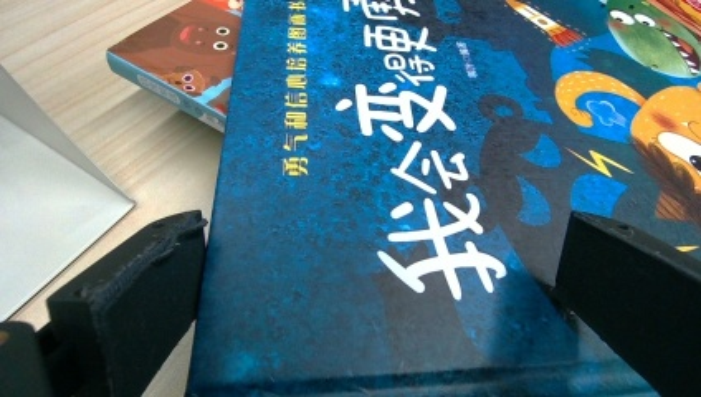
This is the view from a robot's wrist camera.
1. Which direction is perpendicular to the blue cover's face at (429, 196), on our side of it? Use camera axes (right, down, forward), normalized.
[0.11, -0.54, -0.84]
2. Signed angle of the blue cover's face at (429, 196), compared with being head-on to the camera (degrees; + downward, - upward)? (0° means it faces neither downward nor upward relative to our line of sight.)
-34
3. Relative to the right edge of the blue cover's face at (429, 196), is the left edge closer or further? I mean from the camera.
closer
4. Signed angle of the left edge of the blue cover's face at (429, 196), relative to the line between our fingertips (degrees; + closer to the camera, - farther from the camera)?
7
